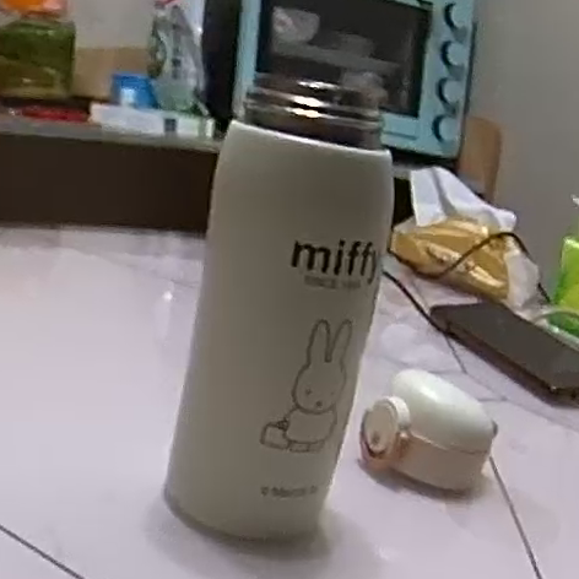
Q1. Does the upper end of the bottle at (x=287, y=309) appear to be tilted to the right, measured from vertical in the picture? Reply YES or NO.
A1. YES

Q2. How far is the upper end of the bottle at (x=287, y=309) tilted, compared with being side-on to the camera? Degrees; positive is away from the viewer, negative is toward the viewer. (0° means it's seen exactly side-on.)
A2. -13

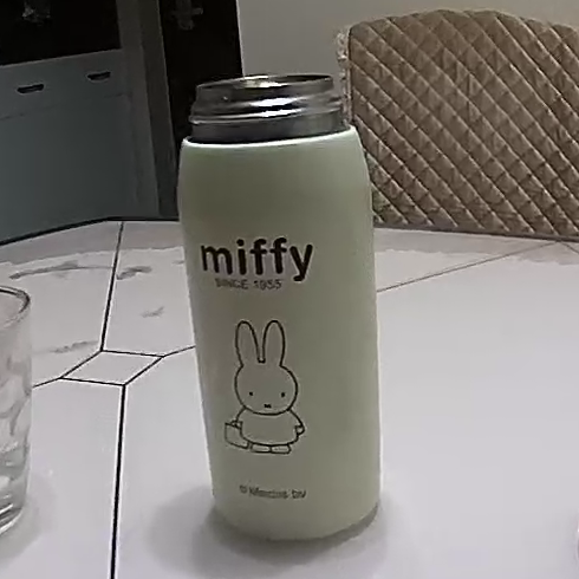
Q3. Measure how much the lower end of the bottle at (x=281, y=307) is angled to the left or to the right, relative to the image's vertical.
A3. To the right by 5 degrees.

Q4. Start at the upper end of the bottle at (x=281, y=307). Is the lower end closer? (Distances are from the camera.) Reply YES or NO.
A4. NO

